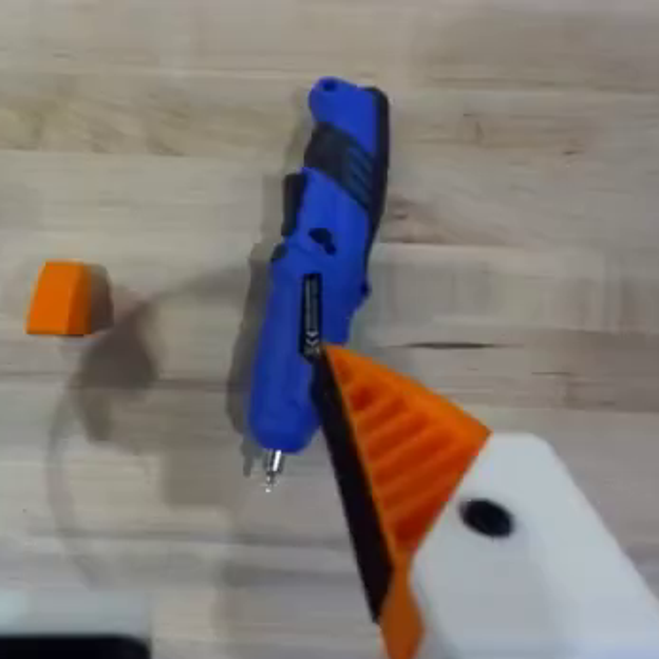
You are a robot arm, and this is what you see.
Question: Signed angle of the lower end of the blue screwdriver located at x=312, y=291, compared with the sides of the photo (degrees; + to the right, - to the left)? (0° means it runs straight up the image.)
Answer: -15

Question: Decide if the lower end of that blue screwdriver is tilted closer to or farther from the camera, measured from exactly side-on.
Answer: closer

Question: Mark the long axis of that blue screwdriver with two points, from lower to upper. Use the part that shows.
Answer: x=259, y=485 and x=369, y=83

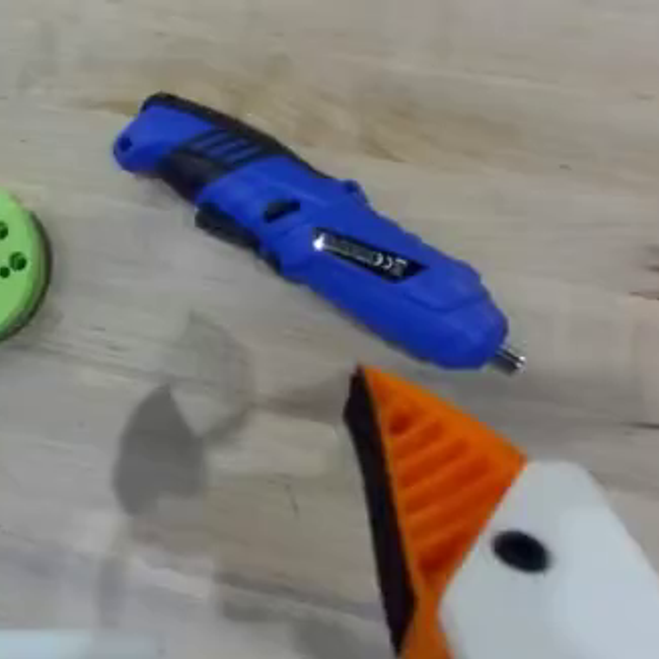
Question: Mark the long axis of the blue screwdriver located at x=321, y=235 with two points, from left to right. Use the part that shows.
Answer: x=136, y=107 and x=517, y=372

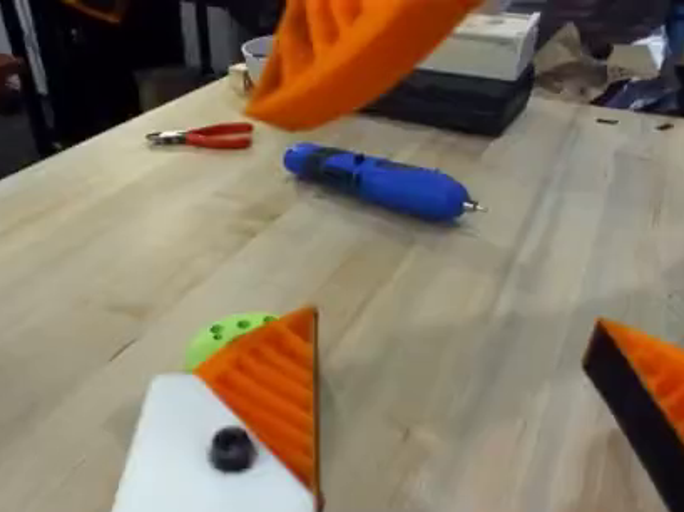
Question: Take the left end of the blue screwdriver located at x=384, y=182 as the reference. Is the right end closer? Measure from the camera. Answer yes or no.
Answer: yes

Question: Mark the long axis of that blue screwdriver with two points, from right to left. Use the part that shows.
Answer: x=485, y=211 and x=285, y=154

